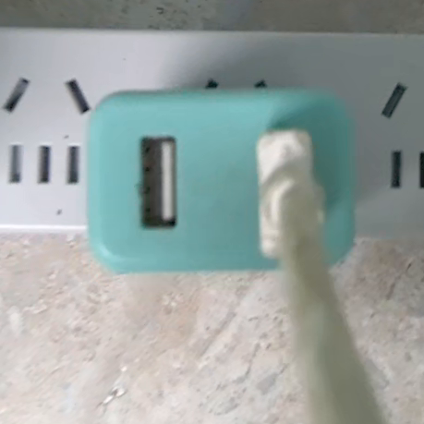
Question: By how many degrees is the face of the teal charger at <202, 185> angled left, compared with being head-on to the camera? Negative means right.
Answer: 5

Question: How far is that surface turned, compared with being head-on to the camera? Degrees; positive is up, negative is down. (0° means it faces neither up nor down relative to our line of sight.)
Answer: -1

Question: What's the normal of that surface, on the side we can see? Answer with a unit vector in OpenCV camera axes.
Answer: [-0.07, 0.06, -1.00]

